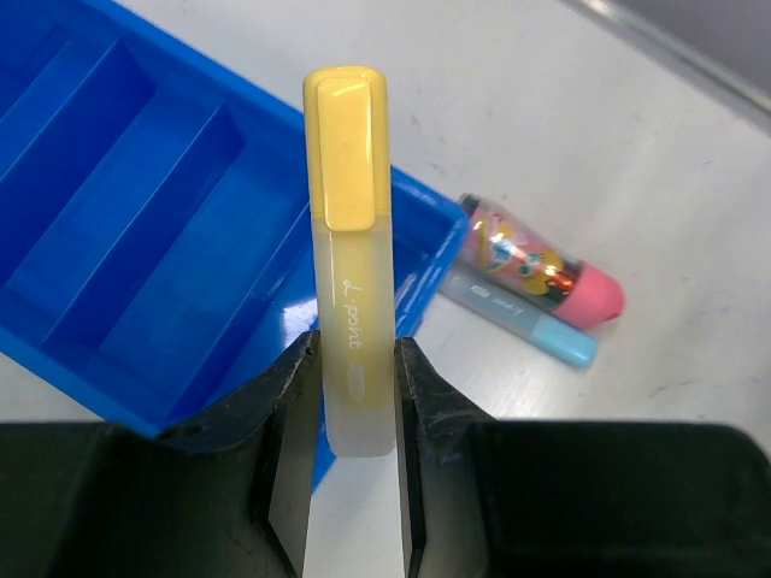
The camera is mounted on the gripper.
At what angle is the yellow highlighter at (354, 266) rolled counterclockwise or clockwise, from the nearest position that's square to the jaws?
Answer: 1° counterclockwise
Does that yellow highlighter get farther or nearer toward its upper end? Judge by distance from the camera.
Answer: nearer
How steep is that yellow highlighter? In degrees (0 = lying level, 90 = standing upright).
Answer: 28°
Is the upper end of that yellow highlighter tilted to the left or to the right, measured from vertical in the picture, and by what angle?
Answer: 2° to the left
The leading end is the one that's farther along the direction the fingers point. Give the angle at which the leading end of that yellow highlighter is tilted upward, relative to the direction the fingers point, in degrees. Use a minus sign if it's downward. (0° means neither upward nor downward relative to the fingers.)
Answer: 57
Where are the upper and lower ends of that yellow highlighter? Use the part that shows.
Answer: (346, 66) and (361, 457)
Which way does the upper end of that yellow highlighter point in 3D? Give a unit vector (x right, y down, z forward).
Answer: [-0.02, -0.95, -0.30]
